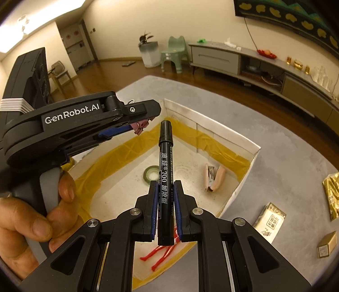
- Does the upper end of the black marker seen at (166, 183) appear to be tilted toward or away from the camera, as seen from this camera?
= away from the camera
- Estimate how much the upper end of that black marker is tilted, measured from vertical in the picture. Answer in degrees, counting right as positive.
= 0
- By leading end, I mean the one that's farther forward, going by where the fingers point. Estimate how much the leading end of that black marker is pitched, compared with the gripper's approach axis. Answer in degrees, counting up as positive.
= 40
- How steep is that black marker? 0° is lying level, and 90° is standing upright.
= 3°
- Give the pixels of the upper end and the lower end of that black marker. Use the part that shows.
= (166, 120) and (165, 245)
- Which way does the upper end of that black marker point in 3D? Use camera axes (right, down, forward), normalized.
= (-0.01, -0.80, 0.59)
